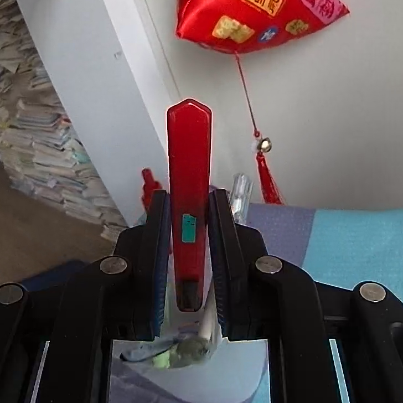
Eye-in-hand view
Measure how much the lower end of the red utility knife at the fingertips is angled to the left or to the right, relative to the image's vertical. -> 0 deg
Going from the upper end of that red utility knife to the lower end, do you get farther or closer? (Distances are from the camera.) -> farther
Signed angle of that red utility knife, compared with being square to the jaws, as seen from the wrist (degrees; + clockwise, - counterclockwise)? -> 0
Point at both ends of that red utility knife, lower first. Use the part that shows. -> x=190, y=311 and x=189, y=98
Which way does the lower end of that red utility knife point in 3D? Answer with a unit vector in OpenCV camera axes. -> x=-0.01, y=0.90, z=0.43
